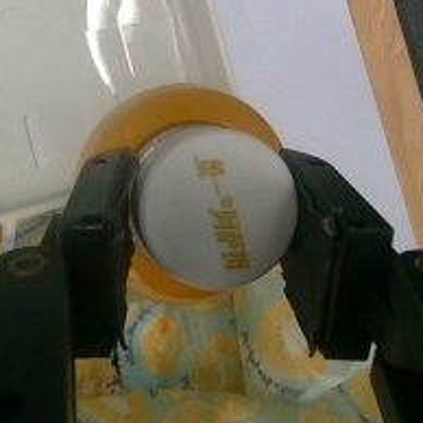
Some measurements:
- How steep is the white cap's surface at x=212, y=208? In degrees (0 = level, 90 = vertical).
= 15°
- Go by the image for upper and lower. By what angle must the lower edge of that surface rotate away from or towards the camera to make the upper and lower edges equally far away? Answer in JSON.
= {"turn": "towards", "degrees": 2}
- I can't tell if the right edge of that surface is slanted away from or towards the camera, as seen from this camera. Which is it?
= away
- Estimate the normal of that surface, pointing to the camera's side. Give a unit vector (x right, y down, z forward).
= x=0.17, y=0.03, z=-0.99
